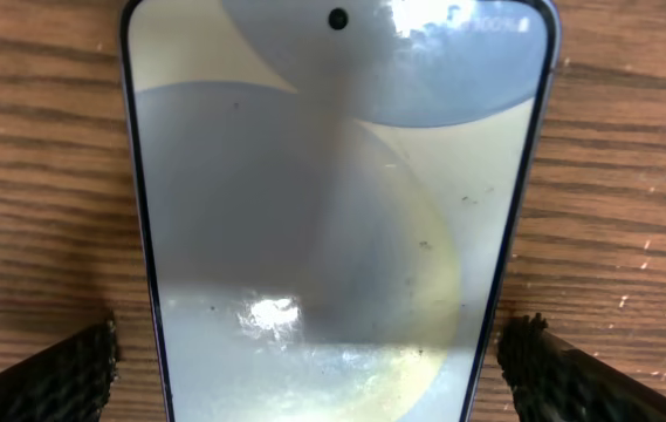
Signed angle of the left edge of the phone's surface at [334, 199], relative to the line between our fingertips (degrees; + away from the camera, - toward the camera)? 1
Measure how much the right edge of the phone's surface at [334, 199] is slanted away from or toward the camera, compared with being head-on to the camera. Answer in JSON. {"direction": "away", "degrees": 4}
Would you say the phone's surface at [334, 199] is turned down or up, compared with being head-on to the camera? Down
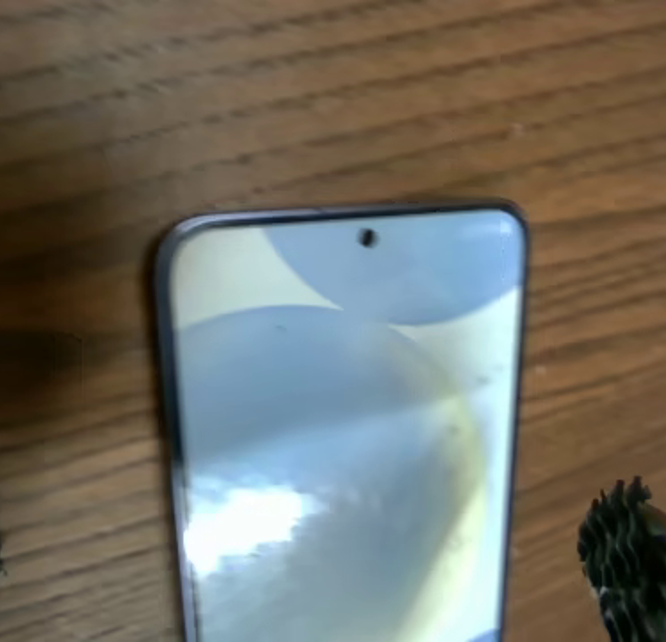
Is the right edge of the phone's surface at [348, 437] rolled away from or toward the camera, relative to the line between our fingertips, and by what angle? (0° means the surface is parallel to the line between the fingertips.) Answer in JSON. {"direction": "away", "degrees": 19}
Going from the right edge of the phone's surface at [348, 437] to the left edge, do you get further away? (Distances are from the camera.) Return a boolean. False
